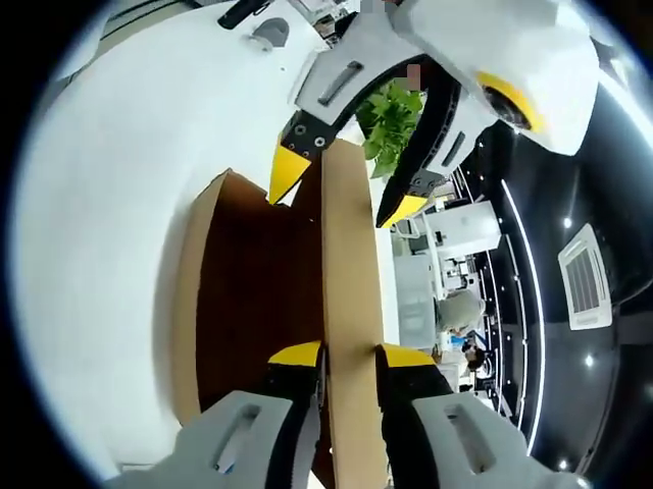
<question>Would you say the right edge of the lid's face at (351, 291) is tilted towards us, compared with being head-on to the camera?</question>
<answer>Nope.</answer>
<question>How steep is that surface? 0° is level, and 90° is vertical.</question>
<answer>37 deg.</answer>
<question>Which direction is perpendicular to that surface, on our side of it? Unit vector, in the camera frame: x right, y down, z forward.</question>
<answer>[0.30, -0.36, -0.88]</answer>
